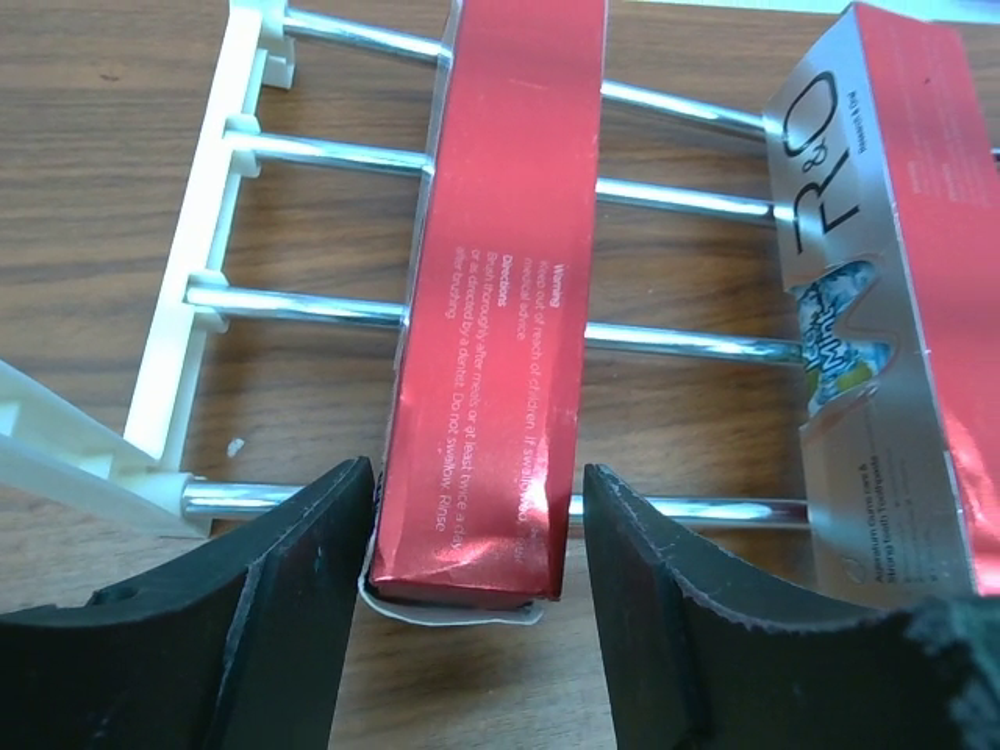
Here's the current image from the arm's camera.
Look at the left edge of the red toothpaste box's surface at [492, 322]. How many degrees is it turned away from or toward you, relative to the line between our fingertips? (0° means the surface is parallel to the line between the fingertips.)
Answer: 8 deg toward
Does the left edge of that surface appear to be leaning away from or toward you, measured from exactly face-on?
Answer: Toward
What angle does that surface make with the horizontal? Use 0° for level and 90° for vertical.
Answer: 3 deg
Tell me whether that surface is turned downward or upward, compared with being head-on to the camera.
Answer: Up
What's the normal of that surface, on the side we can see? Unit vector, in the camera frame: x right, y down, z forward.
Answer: [0.14, -0.32, -0.94]
